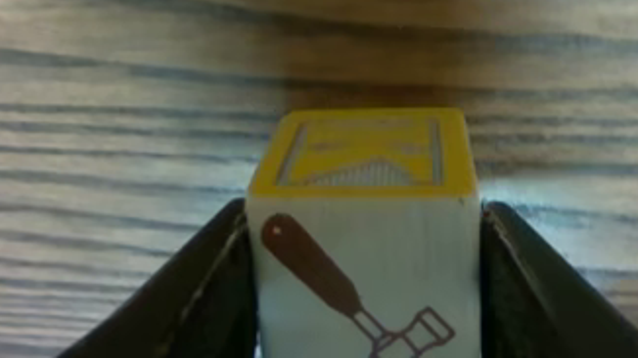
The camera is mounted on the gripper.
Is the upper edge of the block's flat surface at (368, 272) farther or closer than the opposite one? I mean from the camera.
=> closer
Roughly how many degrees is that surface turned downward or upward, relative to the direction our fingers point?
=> 15° up
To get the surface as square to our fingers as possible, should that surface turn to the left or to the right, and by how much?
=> turn it 2° right
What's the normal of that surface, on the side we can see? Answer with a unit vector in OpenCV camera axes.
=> x=-0.10, y=0.42, z=-0.90
